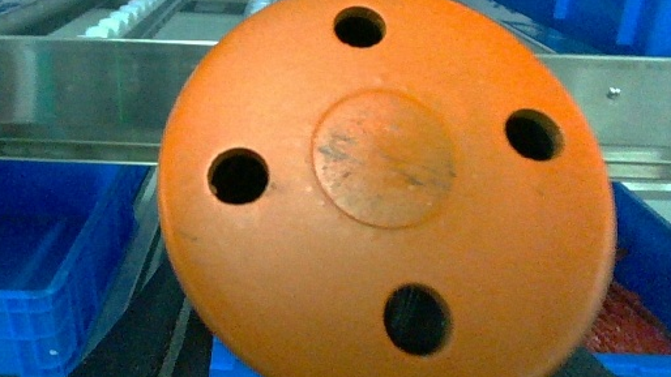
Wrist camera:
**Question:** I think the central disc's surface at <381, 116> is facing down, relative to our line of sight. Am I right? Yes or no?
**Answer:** No.

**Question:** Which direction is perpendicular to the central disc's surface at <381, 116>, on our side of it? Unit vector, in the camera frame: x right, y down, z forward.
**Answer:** (0.07, -0.15, -0.99)

